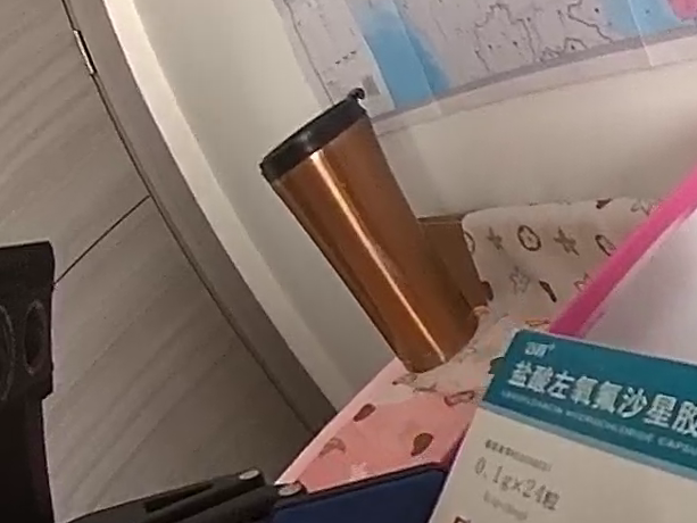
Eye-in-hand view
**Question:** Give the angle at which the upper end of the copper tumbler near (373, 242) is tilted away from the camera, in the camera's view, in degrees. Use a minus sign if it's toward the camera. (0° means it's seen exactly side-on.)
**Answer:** -17

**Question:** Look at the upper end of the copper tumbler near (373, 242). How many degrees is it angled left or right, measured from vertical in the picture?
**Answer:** Left by 32 degrees

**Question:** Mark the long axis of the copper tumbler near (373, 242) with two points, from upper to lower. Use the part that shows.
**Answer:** (304, 122) and (449, 358)

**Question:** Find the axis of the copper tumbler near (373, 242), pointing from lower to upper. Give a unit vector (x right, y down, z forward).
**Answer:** (-0.55, -0.78, -0.29)

